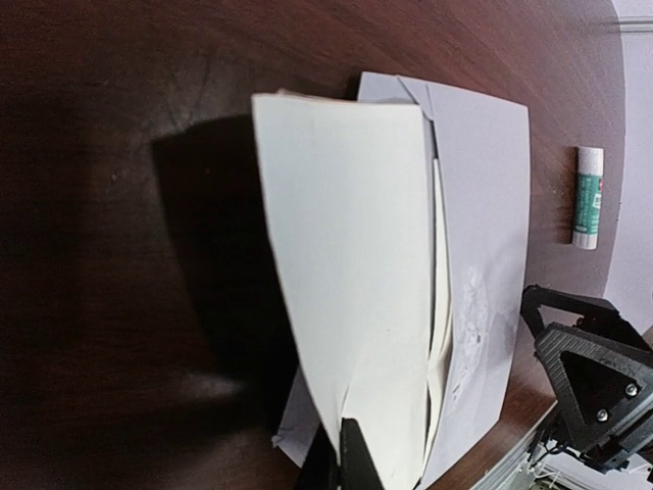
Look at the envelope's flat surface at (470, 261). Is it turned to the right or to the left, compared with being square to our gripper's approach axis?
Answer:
To the right.
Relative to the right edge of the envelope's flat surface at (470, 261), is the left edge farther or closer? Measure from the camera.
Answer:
Closer.
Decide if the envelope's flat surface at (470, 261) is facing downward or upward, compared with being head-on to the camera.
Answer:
Downward.
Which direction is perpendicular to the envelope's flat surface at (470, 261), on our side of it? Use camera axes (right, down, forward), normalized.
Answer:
[0.59, 0.16, -0.79]
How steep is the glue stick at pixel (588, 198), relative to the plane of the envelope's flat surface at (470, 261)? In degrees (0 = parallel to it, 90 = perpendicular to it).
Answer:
0°.
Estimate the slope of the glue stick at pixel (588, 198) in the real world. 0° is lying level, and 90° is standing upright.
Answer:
0°.
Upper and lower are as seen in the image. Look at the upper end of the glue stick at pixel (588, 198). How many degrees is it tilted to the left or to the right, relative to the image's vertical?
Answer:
To the right by 4°.
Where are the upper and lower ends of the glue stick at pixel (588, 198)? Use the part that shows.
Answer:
(590, 147) and (583, 249)
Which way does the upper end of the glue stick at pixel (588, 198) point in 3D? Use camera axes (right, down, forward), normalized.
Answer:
[-0.08, -0.96, -0.26]
